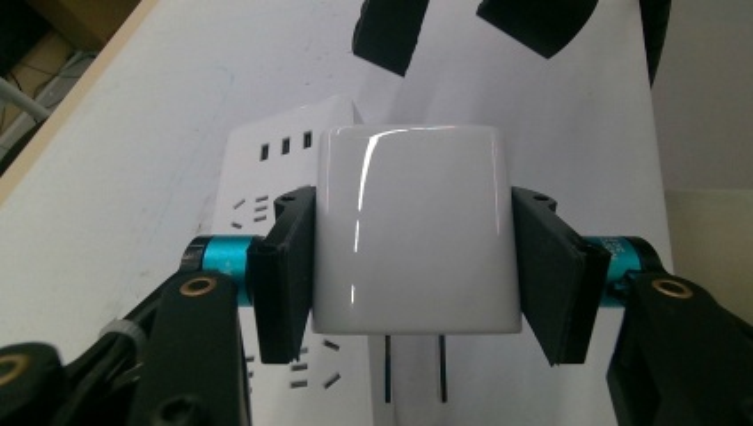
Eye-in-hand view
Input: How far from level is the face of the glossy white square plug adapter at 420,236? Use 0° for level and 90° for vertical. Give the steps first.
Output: Normal (right, down, forward): [-0.03, -0.27, -0.96]
Up: [-0.30, -0.49, -0.82]
Result: 21 degrees
